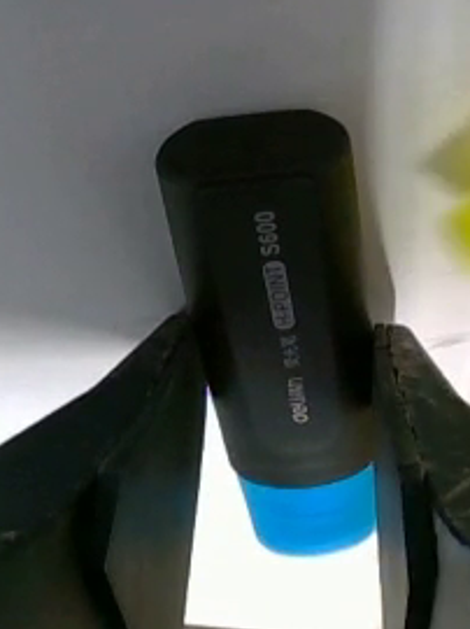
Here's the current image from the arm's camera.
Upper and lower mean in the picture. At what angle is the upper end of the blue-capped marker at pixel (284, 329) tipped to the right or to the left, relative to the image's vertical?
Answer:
7 degrees left
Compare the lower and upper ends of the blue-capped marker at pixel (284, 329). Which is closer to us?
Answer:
upper
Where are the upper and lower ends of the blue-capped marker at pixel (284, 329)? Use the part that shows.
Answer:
(257, 112) and (313, 555)
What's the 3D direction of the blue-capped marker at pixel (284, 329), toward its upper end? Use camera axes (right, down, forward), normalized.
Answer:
[-0.13, -0.71, -0.69]
